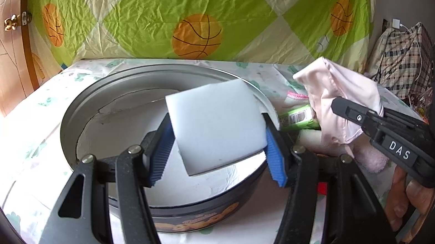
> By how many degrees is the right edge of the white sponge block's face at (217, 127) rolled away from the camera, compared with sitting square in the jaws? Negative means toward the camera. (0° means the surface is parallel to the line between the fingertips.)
4
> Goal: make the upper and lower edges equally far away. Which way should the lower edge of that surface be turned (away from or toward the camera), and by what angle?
turn it 19° away from the camera
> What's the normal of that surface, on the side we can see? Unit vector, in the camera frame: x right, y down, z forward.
[0.09, -0.35, -0.93]
